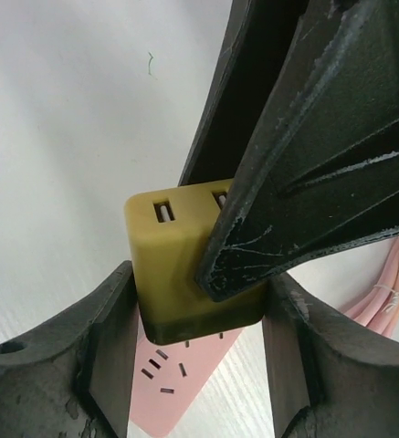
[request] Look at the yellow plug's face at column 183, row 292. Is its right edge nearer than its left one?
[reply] no
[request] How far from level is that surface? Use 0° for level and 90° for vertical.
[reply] 40°
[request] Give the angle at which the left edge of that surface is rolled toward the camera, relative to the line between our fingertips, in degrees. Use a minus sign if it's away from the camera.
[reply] 13
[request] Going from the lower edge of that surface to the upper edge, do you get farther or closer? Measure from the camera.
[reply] closer
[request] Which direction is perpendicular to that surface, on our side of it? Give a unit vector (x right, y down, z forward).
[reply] (0.22, 0.52, -0.83)
